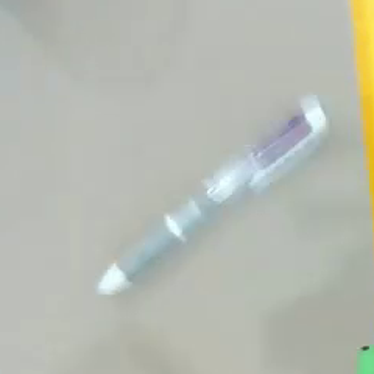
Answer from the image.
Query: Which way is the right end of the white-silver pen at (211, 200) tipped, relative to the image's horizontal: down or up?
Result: Up
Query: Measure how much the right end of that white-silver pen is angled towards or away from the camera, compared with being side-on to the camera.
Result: Towards by 7°
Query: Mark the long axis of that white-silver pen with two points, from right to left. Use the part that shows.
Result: (329, 115) and (98, 291)
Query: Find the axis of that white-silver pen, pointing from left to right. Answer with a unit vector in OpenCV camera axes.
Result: [0.79, -0.59, -0.14]
